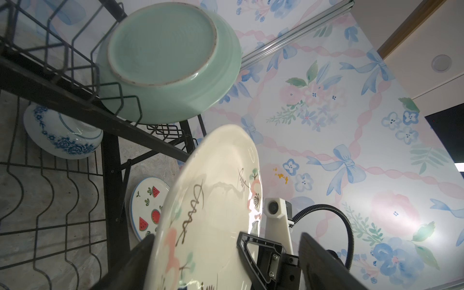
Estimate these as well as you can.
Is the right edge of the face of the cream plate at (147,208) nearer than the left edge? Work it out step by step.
Normal (right, down, forward): [0.92, -0.38, -0.12]
Result: No.
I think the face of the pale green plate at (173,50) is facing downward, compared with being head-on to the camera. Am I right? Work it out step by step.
Normal (right, down, forward): [0.03, -0.37, -0.93]
Result: No.
